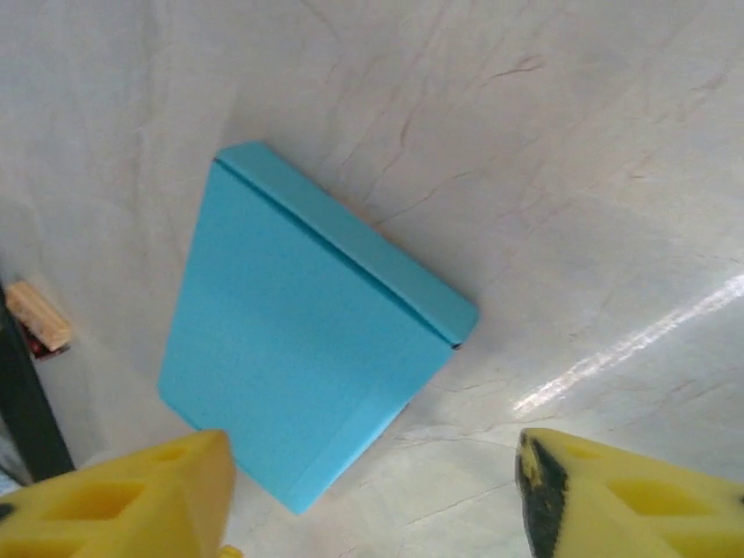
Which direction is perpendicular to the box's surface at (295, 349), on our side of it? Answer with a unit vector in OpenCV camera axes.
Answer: x=-0.45, y=0.42, z=-0.79
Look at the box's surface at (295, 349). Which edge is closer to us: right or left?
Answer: Right.
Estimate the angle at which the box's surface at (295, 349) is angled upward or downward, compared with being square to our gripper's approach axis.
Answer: 2 deg down.
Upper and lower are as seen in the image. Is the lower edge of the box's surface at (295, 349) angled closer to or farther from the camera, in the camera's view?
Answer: Farther.
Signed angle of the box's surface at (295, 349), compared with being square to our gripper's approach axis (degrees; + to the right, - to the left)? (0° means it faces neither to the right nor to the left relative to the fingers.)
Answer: -27
